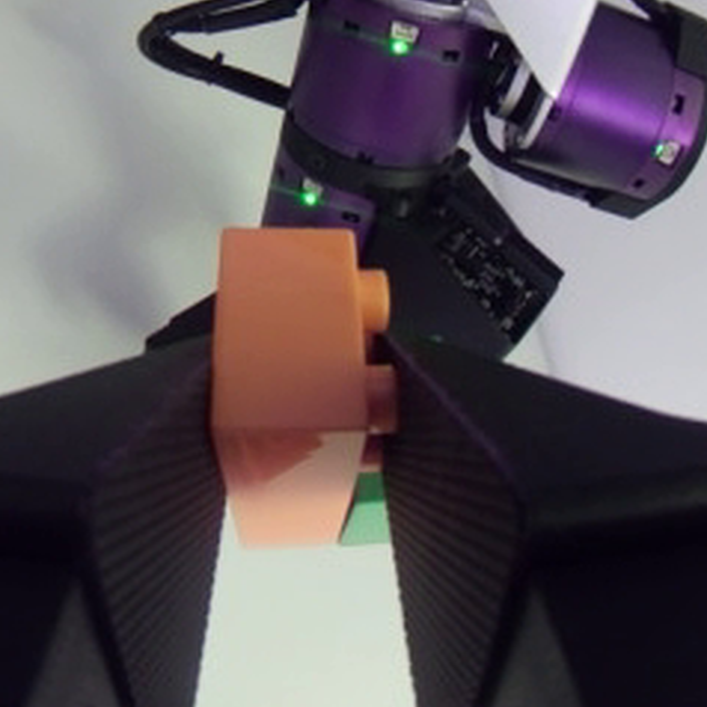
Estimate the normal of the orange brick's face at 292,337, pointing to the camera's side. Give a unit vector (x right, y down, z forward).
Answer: (0.08, -0.43, -0.90)
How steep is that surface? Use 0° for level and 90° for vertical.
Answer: 51°
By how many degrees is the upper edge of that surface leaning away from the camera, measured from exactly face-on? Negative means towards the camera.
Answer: 27
